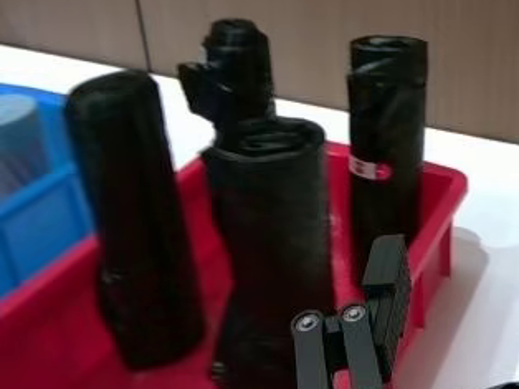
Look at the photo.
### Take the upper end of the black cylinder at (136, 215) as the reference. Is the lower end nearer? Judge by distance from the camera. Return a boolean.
false

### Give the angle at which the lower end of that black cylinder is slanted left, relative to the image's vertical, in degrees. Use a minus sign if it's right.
-12

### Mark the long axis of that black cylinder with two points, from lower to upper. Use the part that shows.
(168, 362) and (105, 74)

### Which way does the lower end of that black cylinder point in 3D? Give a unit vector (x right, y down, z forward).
(0.14, 0.84, 0.52)

